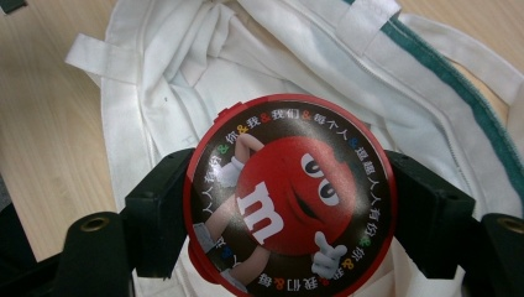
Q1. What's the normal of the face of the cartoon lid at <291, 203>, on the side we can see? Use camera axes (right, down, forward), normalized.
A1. [0.00, -0.07, -1.00]

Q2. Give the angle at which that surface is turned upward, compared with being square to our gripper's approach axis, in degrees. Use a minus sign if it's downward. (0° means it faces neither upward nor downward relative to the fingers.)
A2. 22

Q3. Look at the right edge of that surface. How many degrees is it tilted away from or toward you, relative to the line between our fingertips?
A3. 0°

